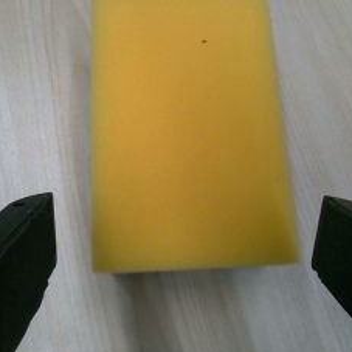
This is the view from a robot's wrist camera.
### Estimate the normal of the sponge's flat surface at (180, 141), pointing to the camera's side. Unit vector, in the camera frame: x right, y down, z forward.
(0.06, -0.21, -0.98)

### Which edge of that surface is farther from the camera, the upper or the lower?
Upper.

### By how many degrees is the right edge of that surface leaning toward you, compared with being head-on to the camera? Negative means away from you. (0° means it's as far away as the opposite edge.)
-4

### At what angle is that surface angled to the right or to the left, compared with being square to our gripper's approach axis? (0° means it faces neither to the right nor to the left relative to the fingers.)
Left by 1 deg.

